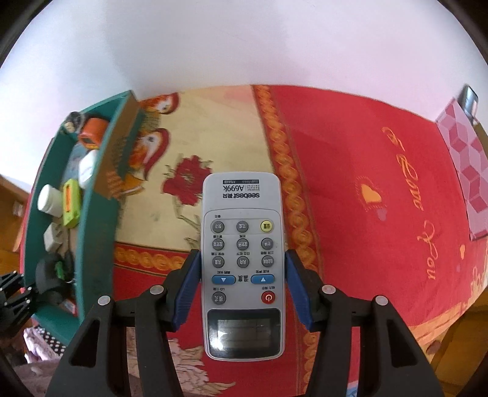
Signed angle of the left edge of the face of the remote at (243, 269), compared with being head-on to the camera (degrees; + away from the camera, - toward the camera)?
1
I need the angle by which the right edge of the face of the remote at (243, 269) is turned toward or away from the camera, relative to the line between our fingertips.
Toward by 1°.
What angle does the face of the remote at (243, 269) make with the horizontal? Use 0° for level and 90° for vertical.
4°.
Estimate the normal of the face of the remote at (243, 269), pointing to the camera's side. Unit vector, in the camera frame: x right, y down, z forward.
(-0.01, -0.30, -0.95)
